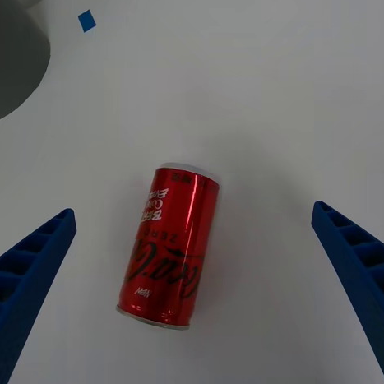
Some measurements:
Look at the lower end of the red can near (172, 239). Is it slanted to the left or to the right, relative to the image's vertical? left
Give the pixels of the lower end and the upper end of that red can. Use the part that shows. (155, 325) and (187, 165)
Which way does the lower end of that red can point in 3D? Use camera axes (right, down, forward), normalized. (-0.18, 0.96, -0.21)
